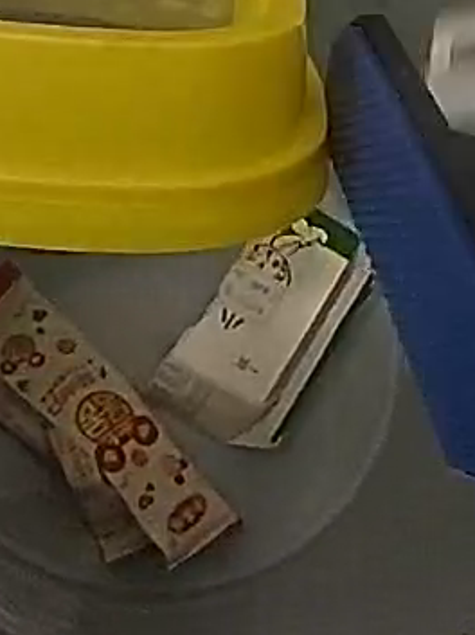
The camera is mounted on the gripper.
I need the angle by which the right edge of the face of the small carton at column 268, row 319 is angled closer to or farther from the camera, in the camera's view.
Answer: farther by 17 degrees
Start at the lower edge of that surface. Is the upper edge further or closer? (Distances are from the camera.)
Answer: further
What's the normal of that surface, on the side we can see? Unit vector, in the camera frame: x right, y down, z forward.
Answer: (0.25, -0.26, -0.93)
